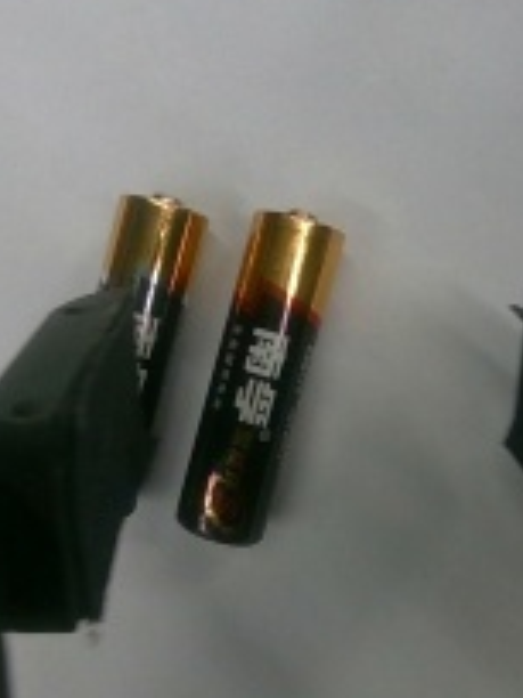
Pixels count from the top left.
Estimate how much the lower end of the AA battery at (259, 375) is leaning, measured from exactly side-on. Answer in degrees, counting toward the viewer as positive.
-5

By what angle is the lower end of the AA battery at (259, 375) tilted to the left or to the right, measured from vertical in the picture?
left by 15 degrees

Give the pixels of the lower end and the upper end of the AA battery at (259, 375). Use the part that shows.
(215, 540) and (303, 213)

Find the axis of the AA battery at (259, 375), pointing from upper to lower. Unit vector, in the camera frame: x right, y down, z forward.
[-0.26, 0.96, 0.05]

